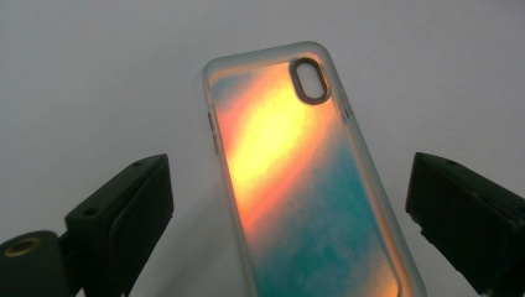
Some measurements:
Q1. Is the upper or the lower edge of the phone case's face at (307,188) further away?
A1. The upper edge.

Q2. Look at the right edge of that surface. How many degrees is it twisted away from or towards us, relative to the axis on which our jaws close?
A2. Away from us by 4 deg.

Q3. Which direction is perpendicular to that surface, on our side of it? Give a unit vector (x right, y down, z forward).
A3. x=0.06, y=-0.35, z=-0.93

